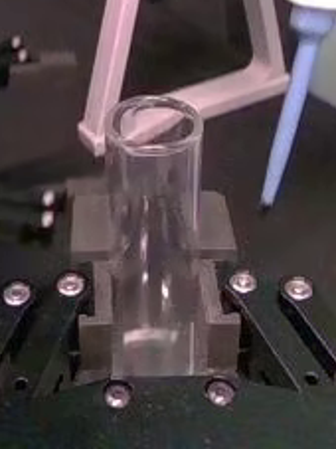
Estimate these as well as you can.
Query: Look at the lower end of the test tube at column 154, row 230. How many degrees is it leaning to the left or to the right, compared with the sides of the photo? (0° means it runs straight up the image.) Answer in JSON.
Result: {"direction": "right", "degrees": 2}
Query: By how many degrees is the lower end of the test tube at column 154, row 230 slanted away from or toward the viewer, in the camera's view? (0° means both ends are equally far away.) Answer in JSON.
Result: {"direction": "away", "degrees": 31}
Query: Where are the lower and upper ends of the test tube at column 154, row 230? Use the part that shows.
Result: column 158, row 377 and column 150, row 97
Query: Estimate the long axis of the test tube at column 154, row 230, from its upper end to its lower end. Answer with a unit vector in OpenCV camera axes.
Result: x=0.01, y=0.87, z=0.49
